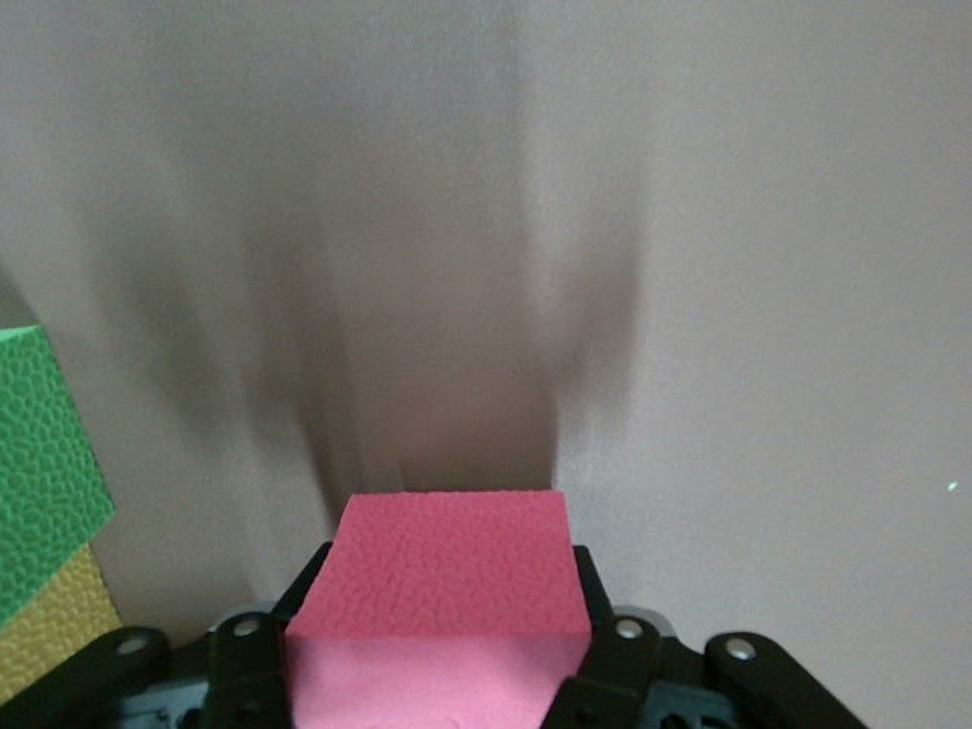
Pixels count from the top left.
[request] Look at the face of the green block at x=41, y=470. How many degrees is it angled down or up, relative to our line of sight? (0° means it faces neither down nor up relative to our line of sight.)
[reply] up by 6 deg
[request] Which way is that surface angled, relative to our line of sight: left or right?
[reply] right
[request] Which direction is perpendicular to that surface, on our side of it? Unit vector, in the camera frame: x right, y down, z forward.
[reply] (0.99, -0.12, -0.03)
